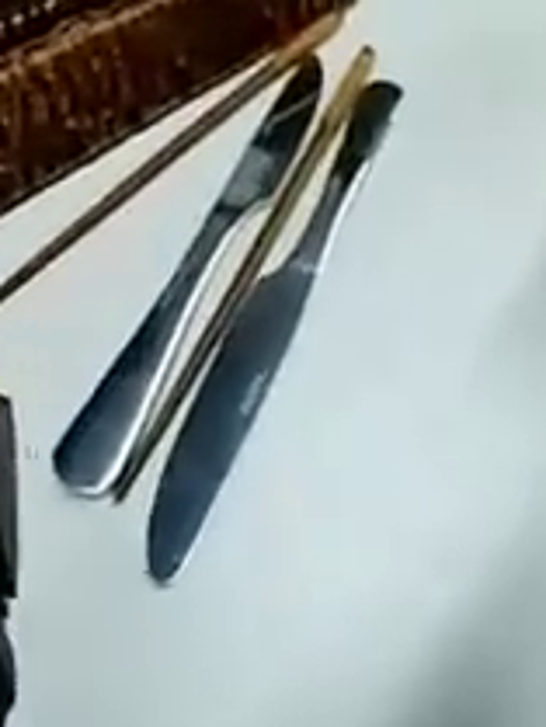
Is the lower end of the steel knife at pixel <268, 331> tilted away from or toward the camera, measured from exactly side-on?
toward
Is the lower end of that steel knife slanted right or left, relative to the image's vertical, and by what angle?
left by 27°
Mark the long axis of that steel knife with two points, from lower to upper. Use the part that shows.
<138, 571> and <390, 83>
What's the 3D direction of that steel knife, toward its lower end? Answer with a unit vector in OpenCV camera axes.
x=-0.37, y=0.76, z=-0.53
